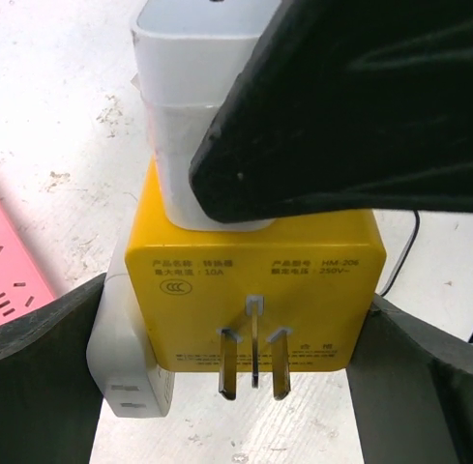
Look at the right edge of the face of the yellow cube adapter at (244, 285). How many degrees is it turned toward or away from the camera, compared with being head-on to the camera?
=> 2 deg away
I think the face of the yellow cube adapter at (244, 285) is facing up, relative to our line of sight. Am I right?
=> No
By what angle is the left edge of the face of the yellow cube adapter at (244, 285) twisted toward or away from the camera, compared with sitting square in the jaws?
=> 2 deg toward
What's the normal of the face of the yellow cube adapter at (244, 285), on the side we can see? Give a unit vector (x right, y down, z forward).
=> x=0.01, y=0.62, z=-0.78
